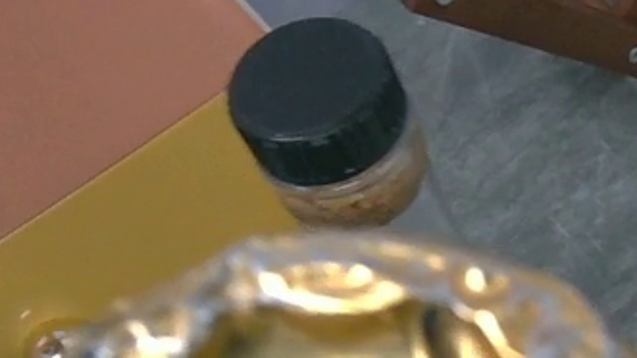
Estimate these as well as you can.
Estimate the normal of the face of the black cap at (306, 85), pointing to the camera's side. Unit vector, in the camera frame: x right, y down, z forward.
x=-0.32, y=-0.54, z=-0.78
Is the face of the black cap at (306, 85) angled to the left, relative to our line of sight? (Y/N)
Y
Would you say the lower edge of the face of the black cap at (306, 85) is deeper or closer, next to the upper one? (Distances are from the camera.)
closer
